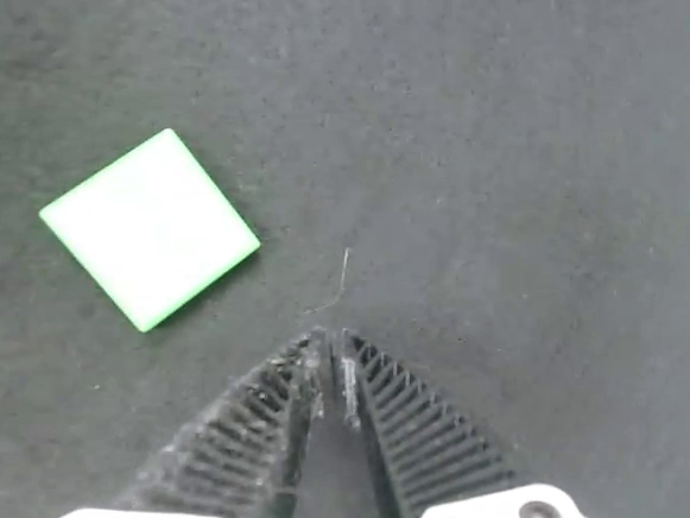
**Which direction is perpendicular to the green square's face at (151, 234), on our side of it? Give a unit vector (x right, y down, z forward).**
(0.22, -0.02, -0.98)

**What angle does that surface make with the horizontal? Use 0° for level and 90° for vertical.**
2 degrees

